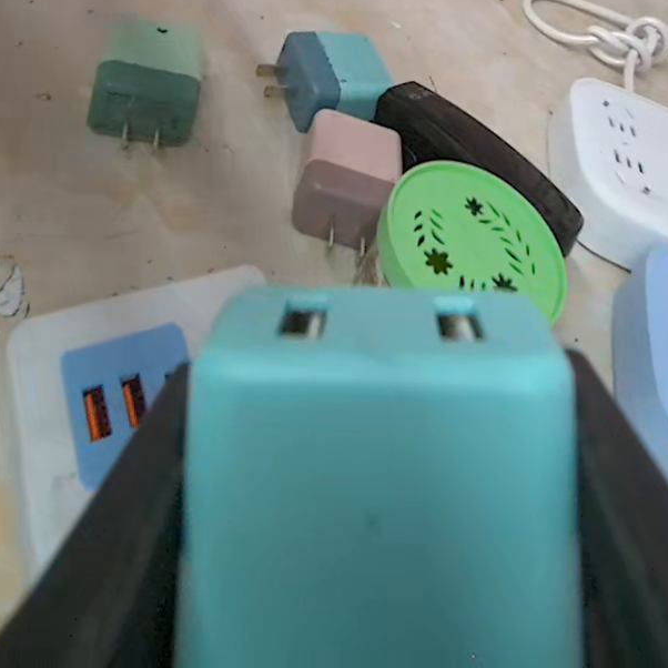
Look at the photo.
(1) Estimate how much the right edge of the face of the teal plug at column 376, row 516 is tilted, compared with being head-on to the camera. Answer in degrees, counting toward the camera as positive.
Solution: 0
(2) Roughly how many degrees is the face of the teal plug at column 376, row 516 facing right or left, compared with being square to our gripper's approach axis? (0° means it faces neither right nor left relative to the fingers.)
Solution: 1 degree left.
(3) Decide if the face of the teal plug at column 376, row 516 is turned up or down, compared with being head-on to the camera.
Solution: Down.
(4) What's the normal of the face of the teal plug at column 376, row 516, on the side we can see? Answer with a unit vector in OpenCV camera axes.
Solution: x=-0.05, y=0.29, z=-0.96
